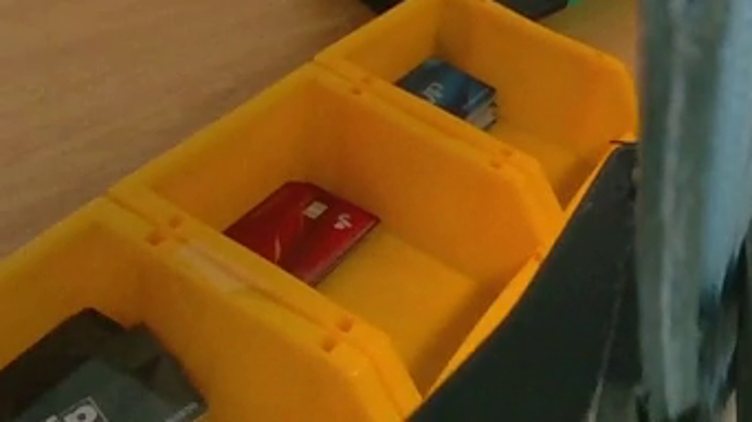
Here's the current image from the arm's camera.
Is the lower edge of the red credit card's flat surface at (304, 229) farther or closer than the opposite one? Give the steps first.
Normal (right, down, forward): [0.13, -0.68, -0.72]
Result: closer
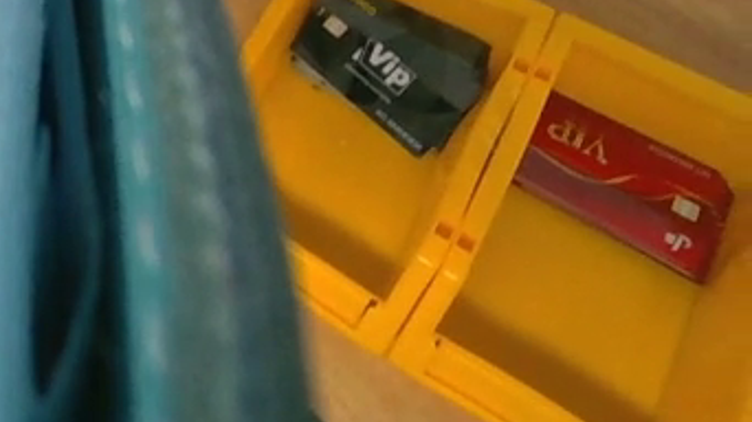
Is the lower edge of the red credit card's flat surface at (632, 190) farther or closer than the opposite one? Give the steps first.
Normal (right, down, forward): [0.13, -0.13, -0.98]
Result: closer
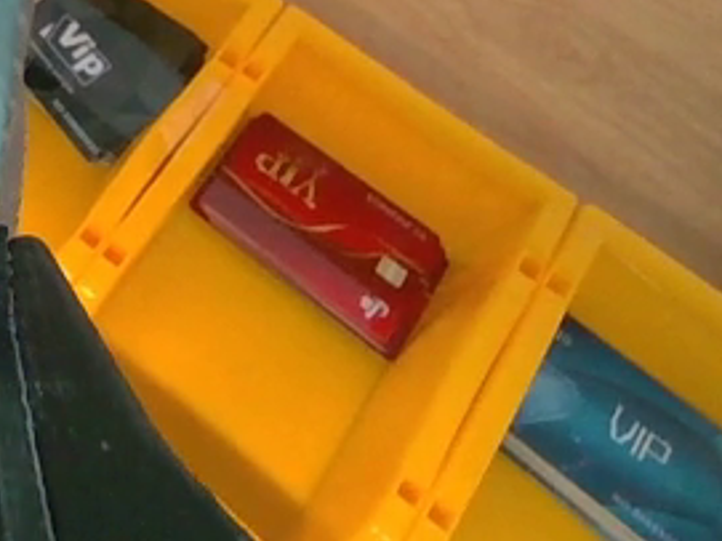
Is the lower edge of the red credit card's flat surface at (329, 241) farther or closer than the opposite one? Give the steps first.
Normal (right, down, forward): [0.34, -0.23, -0.91]
Result: closer
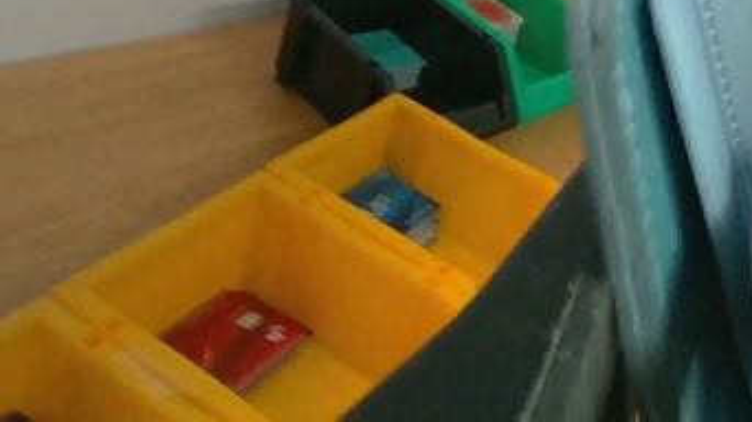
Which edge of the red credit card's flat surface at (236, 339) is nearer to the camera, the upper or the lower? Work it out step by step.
Normal (right, down, forward): [0.18, -0.76, -0.63]
Result: lower
